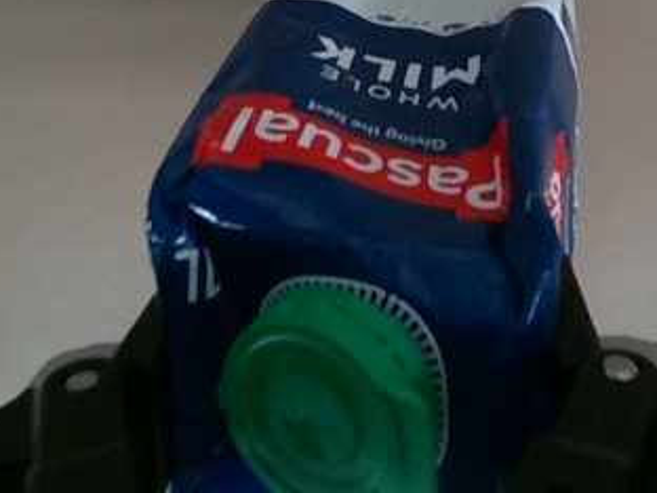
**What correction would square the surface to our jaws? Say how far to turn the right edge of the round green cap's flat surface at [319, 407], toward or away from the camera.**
Turn it 13 degrees away from the camera.

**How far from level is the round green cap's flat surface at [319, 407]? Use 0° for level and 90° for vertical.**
13 degrees.

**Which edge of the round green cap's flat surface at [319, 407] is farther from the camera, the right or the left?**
Left.

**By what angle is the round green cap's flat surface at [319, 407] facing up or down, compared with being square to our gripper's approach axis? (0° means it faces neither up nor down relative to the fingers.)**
13 degrees down.

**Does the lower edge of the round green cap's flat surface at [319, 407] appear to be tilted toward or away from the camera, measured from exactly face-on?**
Away.

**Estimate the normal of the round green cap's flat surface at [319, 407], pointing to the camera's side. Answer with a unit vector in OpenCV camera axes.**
(-0.31, 0.58, -0.75)

